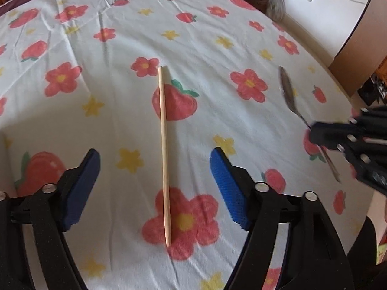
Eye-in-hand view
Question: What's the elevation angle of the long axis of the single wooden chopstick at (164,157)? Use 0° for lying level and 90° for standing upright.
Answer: 0 degrees

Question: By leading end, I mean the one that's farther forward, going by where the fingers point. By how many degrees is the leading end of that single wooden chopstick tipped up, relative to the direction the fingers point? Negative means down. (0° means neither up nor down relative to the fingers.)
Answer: 42

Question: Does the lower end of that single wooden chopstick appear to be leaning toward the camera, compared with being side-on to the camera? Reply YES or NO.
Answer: YES

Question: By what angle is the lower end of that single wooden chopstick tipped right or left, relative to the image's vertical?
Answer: right by 2 degrees

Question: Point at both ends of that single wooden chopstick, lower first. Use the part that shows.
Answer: (168,248) and (160,65)

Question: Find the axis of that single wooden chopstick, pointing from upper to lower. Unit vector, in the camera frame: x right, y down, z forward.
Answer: [0.11, 0.94, -0.32]

